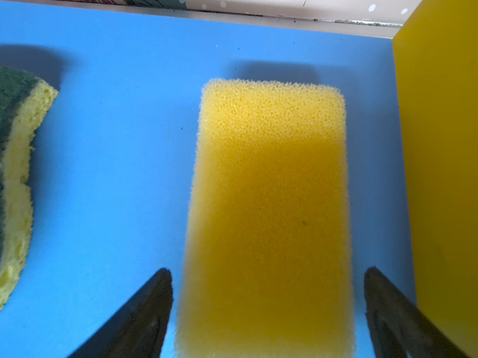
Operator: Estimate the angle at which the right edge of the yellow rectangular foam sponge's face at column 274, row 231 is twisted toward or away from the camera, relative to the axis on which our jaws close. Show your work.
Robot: Normal (right, down, forward): [-0.06, -0.14, -0.99]
Line between the fingertips: [0.99, 0.00, -0.12]
Result: 3 degrees away
